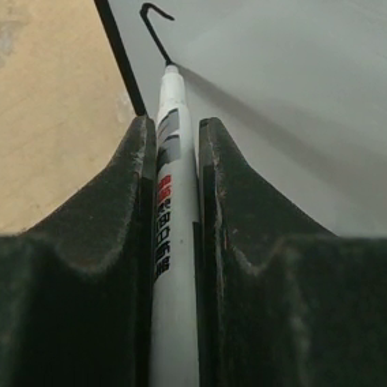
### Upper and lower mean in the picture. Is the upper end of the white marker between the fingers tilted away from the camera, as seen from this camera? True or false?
True

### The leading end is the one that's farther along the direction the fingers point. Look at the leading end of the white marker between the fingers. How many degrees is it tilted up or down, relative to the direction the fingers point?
25° down

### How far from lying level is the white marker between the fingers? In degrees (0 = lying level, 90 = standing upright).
36°

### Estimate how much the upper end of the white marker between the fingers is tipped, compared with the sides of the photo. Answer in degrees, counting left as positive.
0

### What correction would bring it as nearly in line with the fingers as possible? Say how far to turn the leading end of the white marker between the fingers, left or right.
Turn it 1° right

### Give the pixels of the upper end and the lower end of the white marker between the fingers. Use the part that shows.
(176, 64) and (176, 386)

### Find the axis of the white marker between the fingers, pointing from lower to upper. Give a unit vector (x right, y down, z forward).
(-0.03, -0.56, 0.83)

